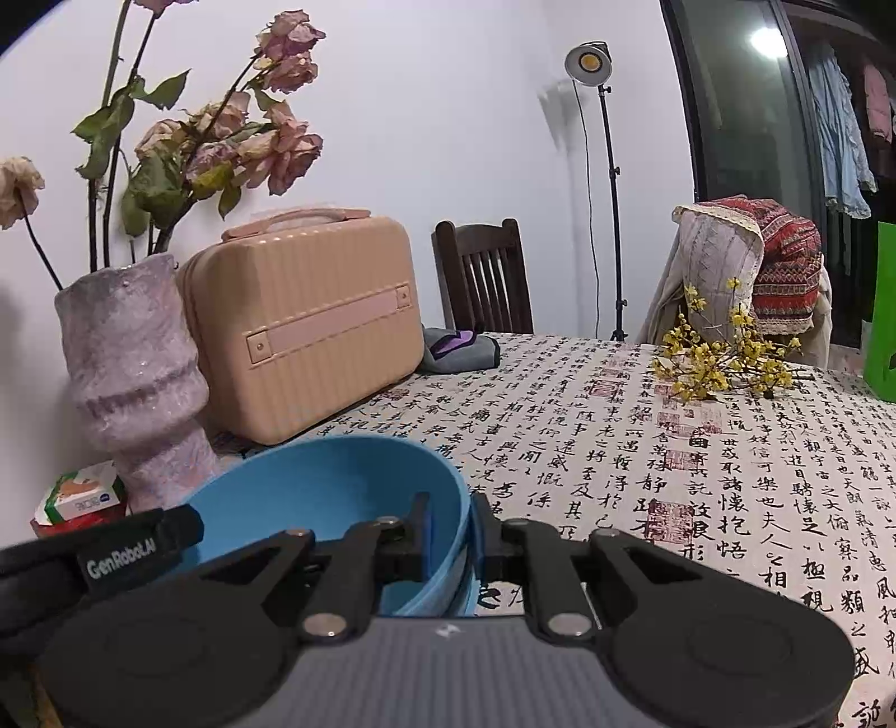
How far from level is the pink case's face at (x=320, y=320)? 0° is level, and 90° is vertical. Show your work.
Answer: Normal (right, down, forward): [0.81, 0.09, -0.58]
Up: [-0.10, -0.95, -0.31]
Result: 89°
